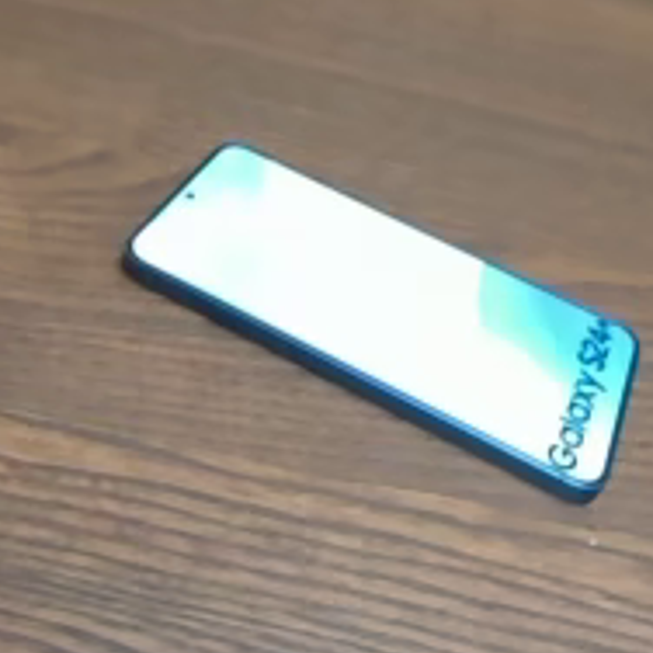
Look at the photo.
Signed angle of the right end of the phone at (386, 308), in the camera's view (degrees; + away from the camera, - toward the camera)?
-8
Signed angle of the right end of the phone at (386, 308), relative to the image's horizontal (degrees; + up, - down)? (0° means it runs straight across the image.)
-28
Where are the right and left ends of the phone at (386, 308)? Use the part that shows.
(626, 433) and (157, 188)
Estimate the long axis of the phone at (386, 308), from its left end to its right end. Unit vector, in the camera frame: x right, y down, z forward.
[0.87, 0.46, -0.17]
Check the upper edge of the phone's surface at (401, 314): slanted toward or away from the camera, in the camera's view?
Away
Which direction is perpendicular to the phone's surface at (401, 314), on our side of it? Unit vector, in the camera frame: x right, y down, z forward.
[0.22, -0.68, -0.70]
